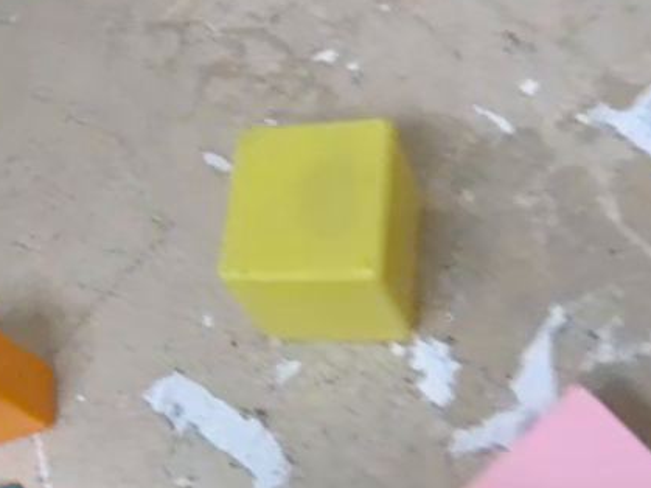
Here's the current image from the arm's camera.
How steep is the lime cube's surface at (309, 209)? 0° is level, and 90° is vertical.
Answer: 1 degree
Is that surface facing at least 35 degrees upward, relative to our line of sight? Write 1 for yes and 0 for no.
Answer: 0
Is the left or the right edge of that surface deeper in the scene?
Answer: Left
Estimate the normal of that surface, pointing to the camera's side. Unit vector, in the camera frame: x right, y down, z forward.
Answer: [-0.26, -0.41, -0.87]
